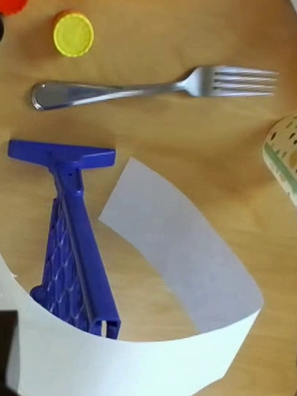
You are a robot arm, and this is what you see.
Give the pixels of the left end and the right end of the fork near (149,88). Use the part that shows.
(31,100) and (277,76)
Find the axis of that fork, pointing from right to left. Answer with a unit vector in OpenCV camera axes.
(-0.97, 0.09, -0.21)
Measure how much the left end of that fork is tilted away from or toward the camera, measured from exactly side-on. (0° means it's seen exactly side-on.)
13° toward the camera.
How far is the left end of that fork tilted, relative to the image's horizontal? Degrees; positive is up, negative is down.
-6
